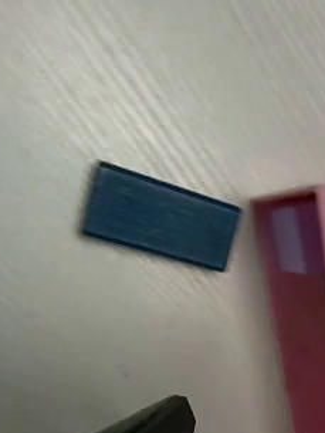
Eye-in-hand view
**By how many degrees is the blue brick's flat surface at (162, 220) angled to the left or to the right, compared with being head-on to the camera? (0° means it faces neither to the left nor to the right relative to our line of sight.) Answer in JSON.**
{"direction": "right", "degrees": 8}

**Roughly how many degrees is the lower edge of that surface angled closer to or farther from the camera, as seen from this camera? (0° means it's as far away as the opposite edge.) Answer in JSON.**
{"direction": "closer", "degrees": 3}

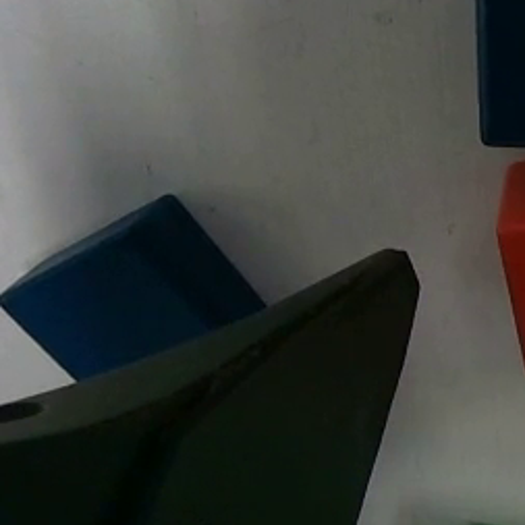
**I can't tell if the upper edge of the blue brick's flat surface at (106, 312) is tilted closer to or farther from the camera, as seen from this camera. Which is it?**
Closer.

